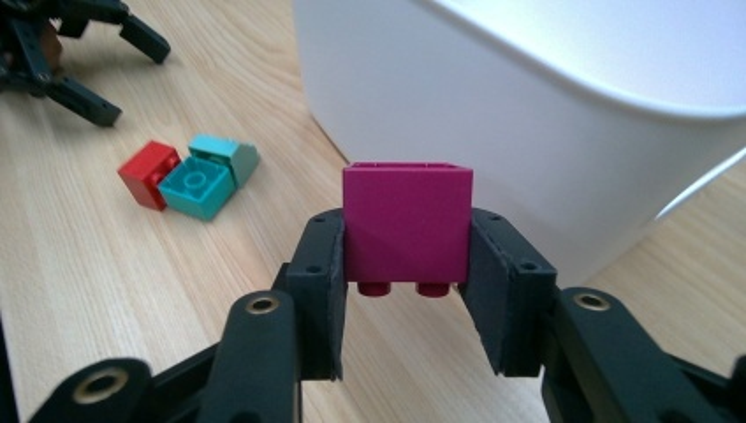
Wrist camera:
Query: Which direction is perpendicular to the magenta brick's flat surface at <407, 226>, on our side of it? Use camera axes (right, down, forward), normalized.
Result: (-0.05, 0.17, -0.98)
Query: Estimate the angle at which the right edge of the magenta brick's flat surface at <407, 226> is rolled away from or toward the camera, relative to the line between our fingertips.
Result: Toward by 3 degrees
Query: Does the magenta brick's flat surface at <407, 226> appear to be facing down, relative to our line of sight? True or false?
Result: True
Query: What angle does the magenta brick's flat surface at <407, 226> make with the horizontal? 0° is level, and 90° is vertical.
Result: 49 degrees
